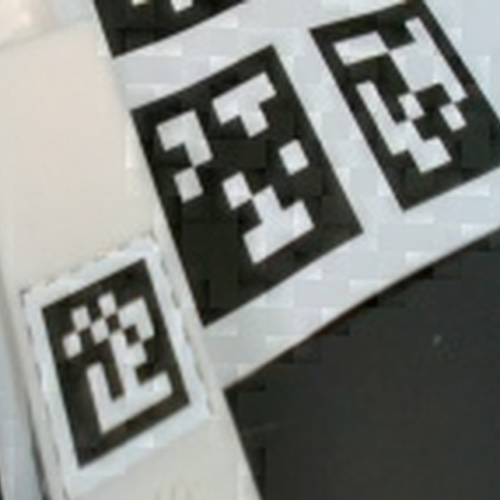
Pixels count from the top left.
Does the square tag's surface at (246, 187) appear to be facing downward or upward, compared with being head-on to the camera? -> up
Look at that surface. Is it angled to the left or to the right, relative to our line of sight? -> right
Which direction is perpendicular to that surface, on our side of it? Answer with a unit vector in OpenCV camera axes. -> (0.19, -0.68, -0.71)
